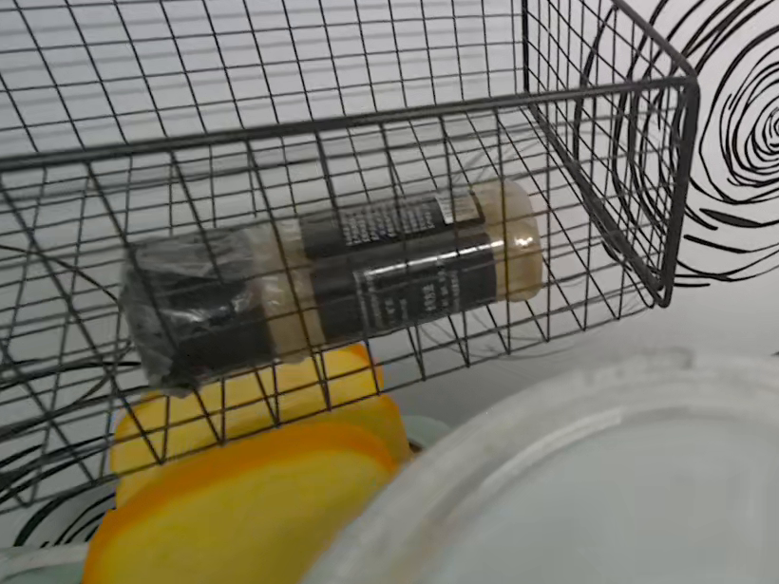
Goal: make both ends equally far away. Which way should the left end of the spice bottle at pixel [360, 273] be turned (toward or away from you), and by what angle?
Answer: Turn it away from me by 3 degrees.
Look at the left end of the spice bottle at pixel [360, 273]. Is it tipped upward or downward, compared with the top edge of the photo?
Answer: Downward.
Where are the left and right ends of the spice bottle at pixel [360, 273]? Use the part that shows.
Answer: [131, 339] and [536, 222]
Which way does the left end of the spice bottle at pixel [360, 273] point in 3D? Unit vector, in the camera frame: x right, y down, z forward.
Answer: [-0.95, 0.29, -0.07]
